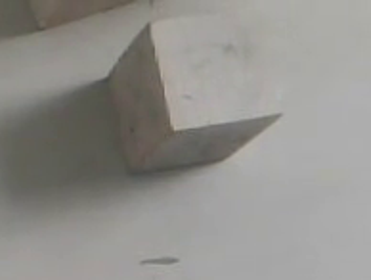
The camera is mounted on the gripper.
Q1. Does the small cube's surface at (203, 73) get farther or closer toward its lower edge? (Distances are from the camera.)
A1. closer

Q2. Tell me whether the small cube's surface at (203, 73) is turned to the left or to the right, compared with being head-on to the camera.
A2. right

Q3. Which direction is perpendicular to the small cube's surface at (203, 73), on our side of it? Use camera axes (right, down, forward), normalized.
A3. (0.36, -0.38, -0.85)

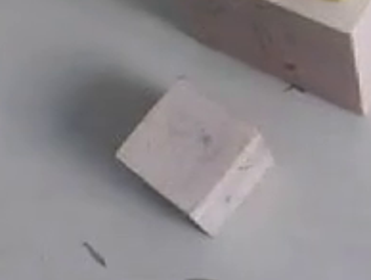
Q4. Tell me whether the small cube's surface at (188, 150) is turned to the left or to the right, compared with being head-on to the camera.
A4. left

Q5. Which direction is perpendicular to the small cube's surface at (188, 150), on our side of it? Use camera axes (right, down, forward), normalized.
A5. (-0.22, -0.31, -0.93)

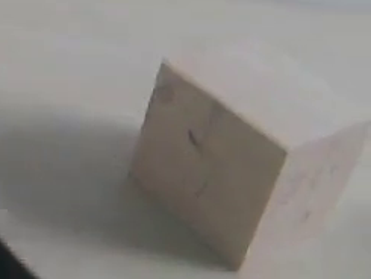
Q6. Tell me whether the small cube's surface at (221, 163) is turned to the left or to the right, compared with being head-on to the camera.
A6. left

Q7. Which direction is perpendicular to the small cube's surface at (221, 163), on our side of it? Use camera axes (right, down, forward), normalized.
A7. (-0.58, 0.23, -0.78)

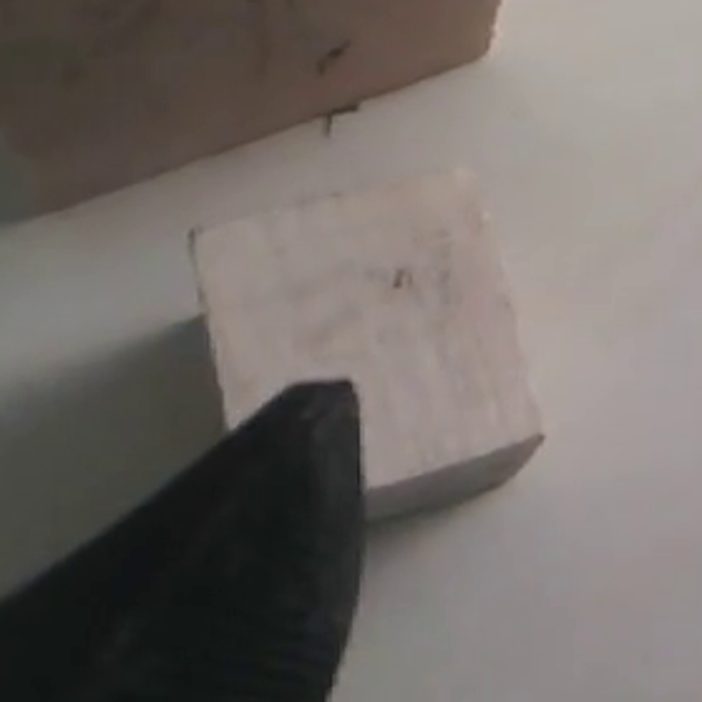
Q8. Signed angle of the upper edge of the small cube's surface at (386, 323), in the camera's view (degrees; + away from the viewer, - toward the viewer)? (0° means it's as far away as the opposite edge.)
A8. 16

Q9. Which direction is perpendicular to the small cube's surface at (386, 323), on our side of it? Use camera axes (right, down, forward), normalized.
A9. (-0.02, -0.26, -0.97)

